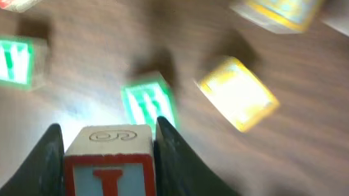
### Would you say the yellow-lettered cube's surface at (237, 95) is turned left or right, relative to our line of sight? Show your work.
Normal (right, down, forward): (0.11, 0.22, -0.97)
Result: right

